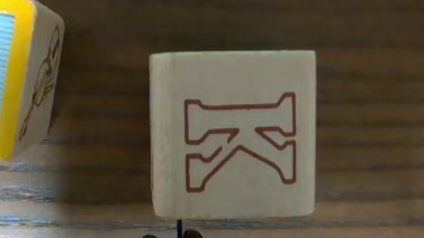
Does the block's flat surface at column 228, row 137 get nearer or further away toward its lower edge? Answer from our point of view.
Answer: Further away
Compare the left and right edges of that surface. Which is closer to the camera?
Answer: The left edge
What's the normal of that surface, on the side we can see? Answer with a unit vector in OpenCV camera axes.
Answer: [0.14, 0.10, -0.98]
